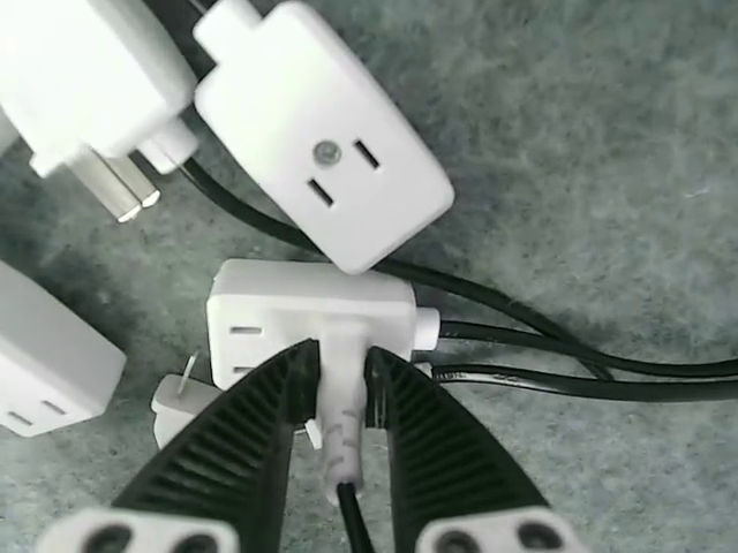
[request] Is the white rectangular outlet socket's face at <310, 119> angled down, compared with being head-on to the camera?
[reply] yes
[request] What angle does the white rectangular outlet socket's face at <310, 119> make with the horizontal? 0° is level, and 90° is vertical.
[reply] 2 degrees
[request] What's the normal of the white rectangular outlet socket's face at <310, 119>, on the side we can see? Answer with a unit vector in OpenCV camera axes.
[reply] x=-0.01, y=0.45, z=-0.89
